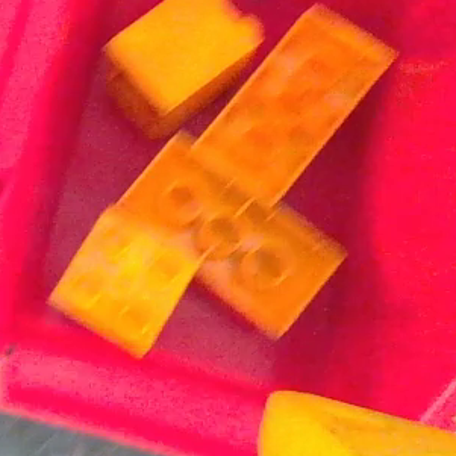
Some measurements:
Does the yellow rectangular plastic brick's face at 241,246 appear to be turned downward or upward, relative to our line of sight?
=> upward
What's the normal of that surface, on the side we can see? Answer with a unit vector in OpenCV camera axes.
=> [0.21, -0.20, -0.96]
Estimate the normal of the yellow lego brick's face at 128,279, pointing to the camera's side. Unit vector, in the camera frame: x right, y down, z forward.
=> [0.23, -0.08, -0.97]
